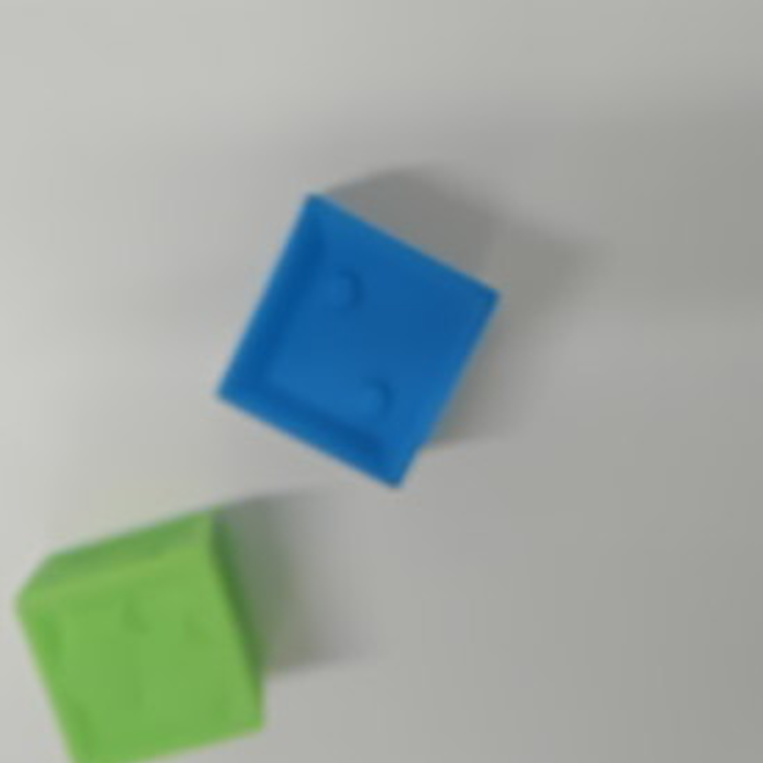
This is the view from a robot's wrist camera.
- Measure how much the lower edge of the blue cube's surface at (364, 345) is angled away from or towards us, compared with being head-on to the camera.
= Away from us by 2 degrees.
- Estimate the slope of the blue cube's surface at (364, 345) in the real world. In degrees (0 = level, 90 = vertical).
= 3 degrees.
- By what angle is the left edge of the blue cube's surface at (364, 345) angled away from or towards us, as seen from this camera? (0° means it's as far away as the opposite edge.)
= Towards us by 1 degree.
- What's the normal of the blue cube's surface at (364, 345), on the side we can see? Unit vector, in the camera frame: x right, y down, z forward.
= [0.02, 0.05, -1.00]
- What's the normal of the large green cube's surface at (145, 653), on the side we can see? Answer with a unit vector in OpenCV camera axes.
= [0.06, 0.07, -1.00]
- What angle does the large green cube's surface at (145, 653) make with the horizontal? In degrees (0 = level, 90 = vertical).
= 1 degree.
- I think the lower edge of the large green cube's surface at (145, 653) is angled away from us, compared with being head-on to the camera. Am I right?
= Yes.
